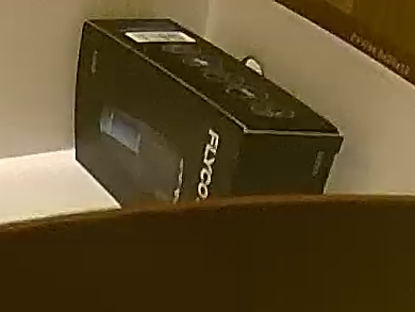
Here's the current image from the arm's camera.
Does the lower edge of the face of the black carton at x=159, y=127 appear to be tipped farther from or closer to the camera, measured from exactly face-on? farther from the camera
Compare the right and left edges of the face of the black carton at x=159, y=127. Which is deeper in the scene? the left edge
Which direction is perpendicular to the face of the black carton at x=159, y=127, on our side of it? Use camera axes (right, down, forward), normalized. [-0.83, 0.09, -0.55]
